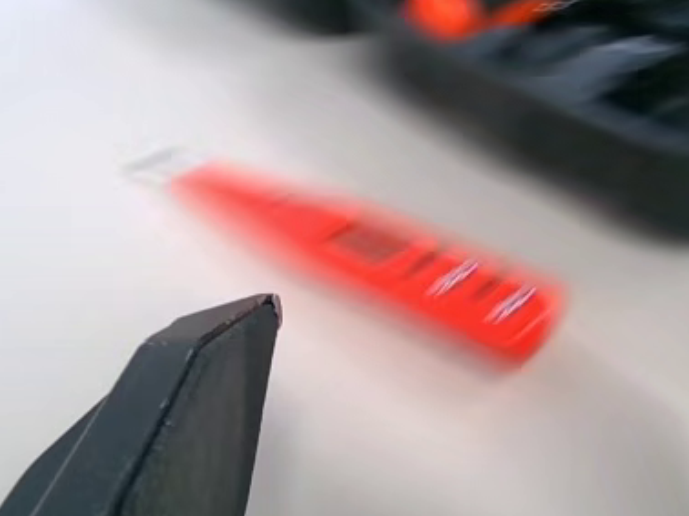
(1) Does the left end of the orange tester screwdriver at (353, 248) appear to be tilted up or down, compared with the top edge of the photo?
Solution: Up.
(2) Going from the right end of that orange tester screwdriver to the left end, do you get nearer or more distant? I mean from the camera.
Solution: More distant.
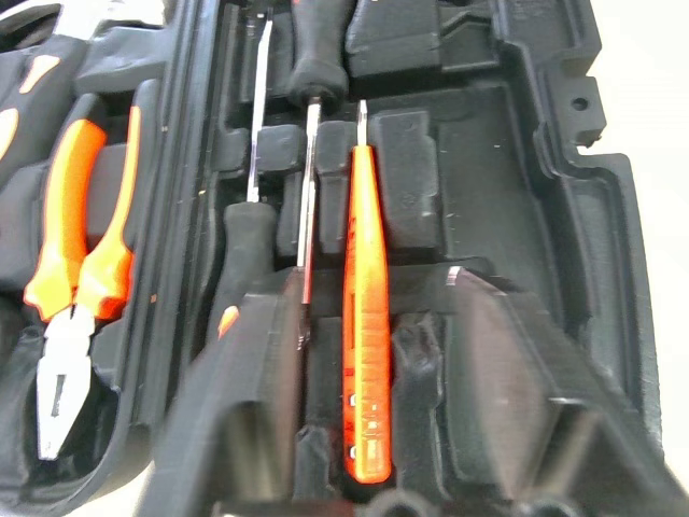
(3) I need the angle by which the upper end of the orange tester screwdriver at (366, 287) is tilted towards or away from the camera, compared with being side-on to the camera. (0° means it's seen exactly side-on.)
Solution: Away by 16°.
